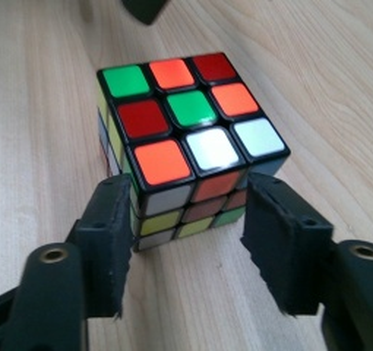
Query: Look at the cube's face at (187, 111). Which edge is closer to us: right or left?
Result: Left.
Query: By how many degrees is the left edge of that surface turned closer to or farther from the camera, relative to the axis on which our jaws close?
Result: Closer by 8°.
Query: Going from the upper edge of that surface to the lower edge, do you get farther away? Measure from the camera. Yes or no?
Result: No.
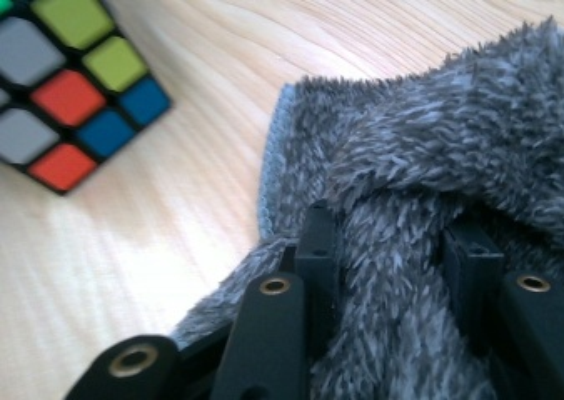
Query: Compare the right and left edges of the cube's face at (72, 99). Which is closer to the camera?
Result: Left.
